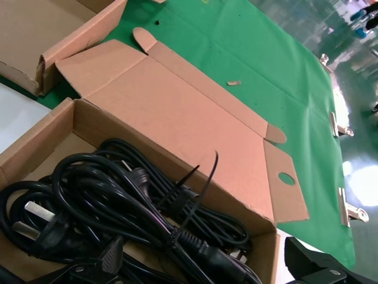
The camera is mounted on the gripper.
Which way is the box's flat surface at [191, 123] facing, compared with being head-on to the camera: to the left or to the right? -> right
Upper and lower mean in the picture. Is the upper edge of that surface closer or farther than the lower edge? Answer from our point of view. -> farther
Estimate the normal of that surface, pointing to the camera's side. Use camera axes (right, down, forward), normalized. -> [0.54, -0.64, -0.54]
